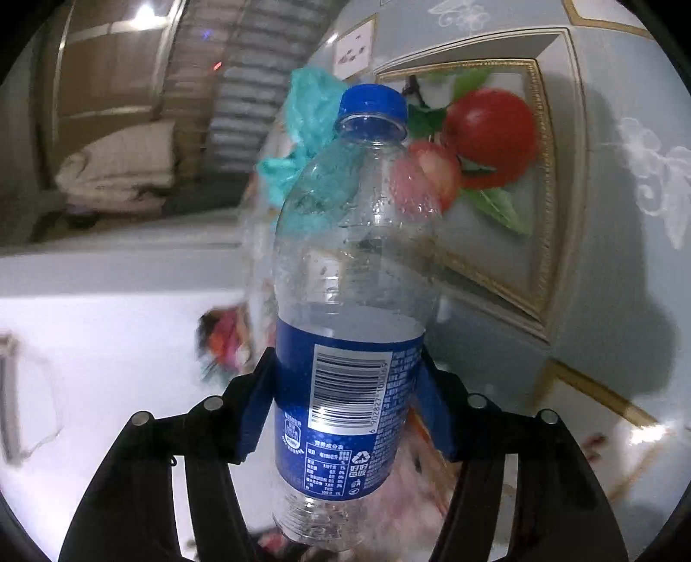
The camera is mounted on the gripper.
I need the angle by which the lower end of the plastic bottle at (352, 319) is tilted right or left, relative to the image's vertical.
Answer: 6 deg left
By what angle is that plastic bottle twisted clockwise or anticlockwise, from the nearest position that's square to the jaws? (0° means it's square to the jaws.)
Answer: 6 deg clockwise
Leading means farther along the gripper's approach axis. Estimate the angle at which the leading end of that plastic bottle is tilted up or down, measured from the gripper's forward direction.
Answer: 74 deg up
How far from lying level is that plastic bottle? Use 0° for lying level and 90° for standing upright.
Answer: 8 deg
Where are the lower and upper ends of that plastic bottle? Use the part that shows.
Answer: (323, 549) and (373, 84)
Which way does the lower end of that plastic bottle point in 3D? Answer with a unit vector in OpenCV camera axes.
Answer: x=-0.10, y=0.99, z=-0.04
